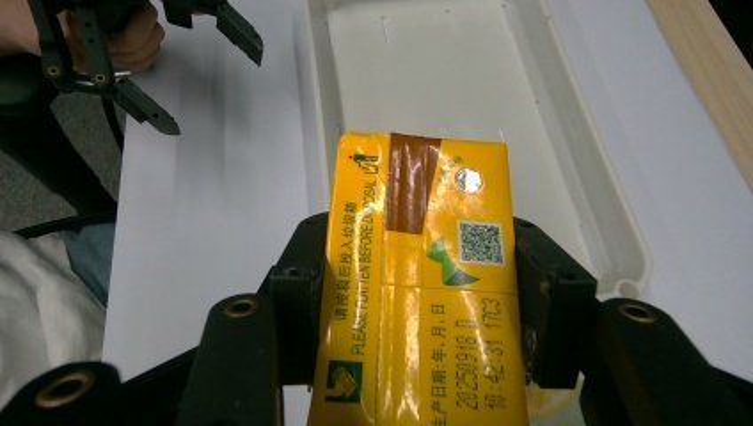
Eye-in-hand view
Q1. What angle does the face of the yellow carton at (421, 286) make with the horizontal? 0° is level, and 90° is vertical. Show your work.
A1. Normal (right, down, forward): [0.02, -0.35, -0.94]
Up: [0.00, -0.37, -0.93]
Result: 2 degrees

